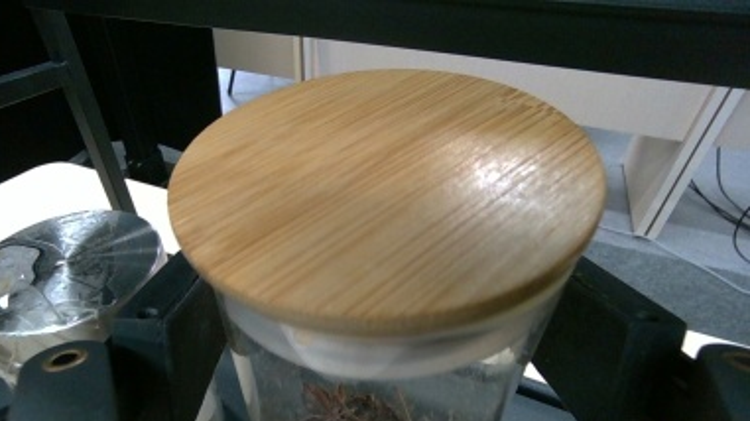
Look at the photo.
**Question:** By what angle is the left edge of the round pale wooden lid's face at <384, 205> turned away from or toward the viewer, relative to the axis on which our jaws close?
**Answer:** 5° away

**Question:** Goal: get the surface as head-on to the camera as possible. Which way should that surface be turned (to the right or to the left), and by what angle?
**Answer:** 0°

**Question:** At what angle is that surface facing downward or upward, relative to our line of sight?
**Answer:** 51° up

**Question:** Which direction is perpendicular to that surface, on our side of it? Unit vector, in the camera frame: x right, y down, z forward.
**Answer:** x=-0.01, y=-0.77, z=-0.64

